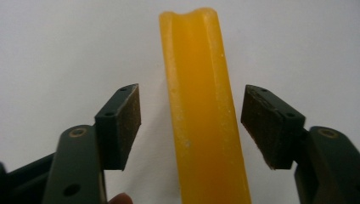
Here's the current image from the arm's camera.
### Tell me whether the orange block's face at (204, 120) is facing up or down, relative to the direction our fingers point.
up

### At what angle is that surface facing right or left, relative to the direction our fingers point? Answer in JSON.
{"direction": "left", "degrees": 2}

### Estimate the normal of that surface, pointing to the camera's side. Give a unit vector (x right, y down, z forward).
x=-0.04, y=-0.12, z=-0.99

